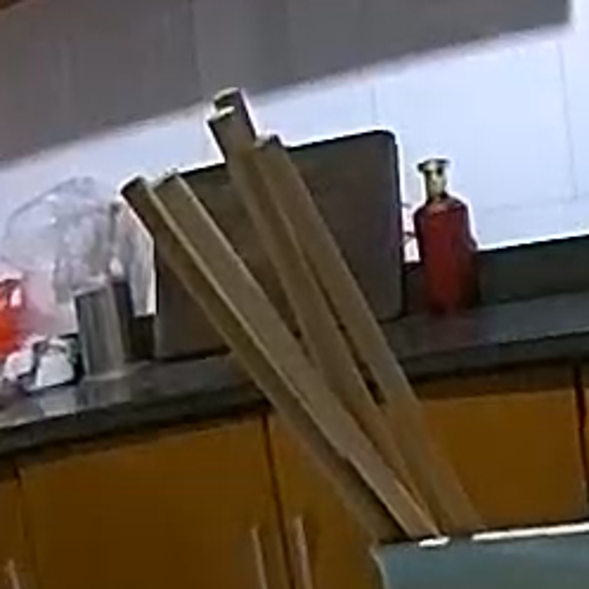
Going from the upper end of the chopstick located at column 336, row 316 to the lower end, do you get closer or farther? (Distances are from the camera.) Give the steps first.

Ends: lower column 459, row 538; upper column 217, row 95
Axis, upper to lower (right, down, forward): [0.48, 0.84, 0.25]
Result: farther

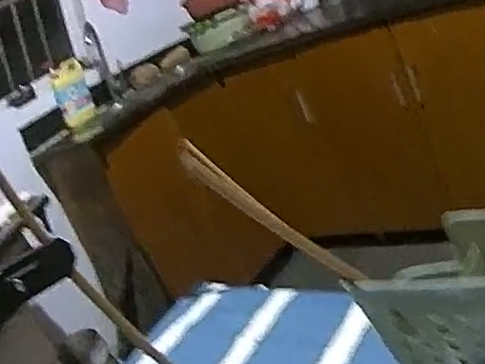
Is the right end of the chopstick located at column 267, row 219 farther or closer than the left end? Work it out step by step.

Ends: right column 364, row 283; left column 177, row 147
Axis, left to right (right, down, forward): [0.79, 0.55, 0.26]
Result: farther

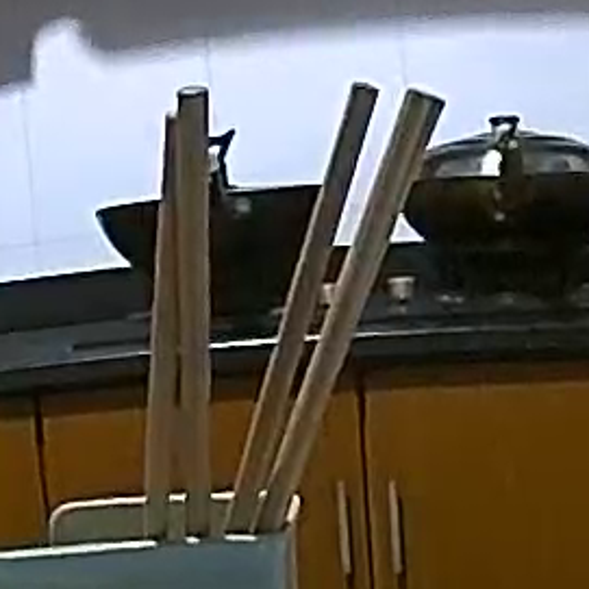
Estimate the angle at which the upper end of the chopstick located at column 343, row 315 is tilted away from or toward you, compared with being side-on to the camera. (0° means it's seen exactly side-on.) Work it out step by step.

Ends: upper column 426, row 93; lower column 262, row 539
Axis, lower to upper (right, down, forward): [0.33, -0.94, -0.08]
Result: toward me by 5°

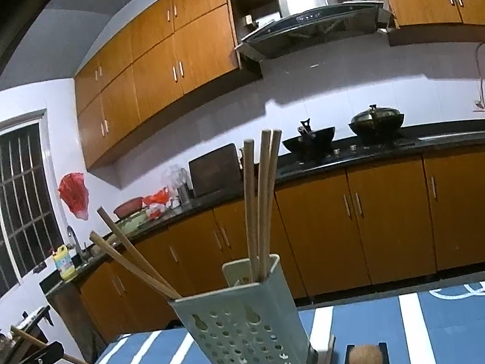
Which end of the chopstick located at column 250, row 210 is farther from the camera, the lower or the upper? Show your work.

Ends: upper column 250, row 139; lower column 256, row 281
Axis, lower to upper (right, down, forward): [-0.06, -0.95, -0.31]
Result: the lower end

